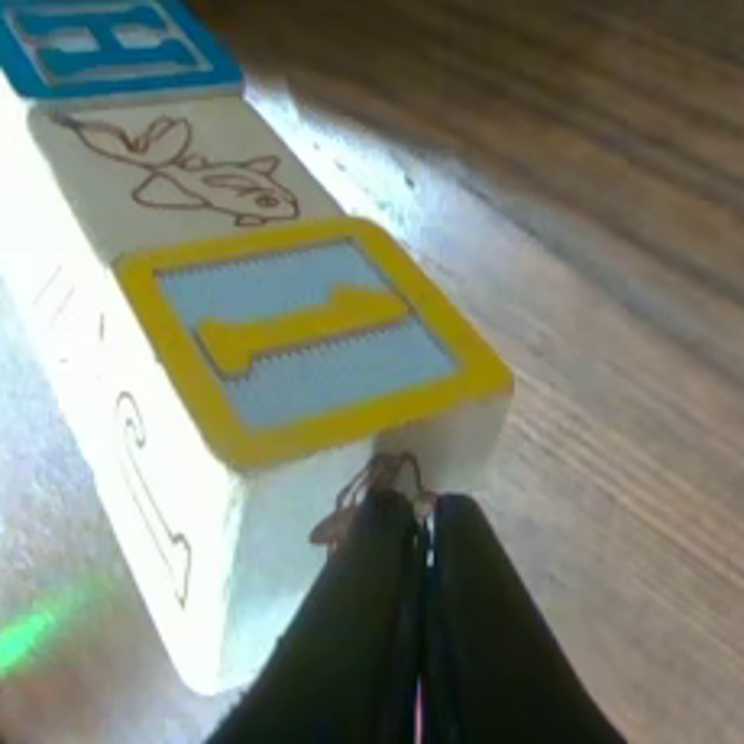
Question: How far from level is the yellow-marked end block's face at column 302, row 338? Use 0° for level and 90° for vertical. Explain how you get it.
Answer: Normal (right, down, forward): x=0.15, y=-0.71, z=-0.69
Up: x=-0.68, y=0.40, z=-0.62
Result: 88 deg.

